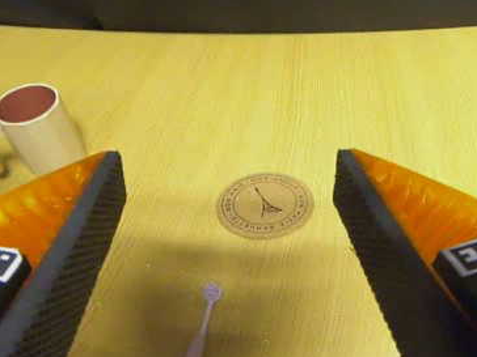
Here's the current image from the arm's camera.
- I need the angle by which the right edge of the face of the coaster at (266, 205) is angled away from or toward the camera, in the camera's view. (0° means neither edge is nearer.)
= Toward the camera by 3 degrees
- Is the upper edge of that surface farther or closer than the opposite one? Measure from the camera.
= Farther
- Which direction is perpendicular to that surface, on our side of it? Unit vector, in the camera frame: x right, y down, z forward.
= x=-0.10, y=-0.57, z=-0.82
